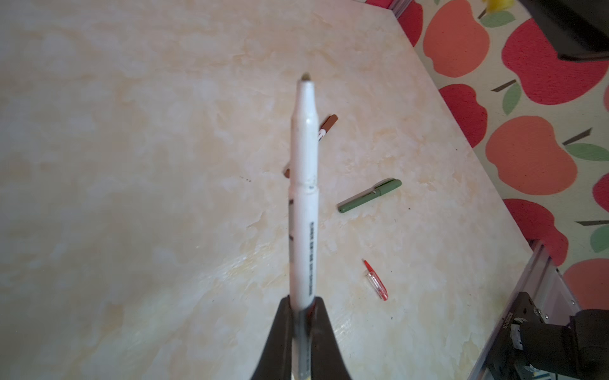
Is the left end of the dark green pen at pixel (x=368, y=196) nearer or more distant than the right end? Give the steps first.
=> Ends: left (x=339, y=211); right (x=400, y=179)
Axis, right to left (right, down, forward): [-0.80, 0.30, -0.52]
Result: Nearer.
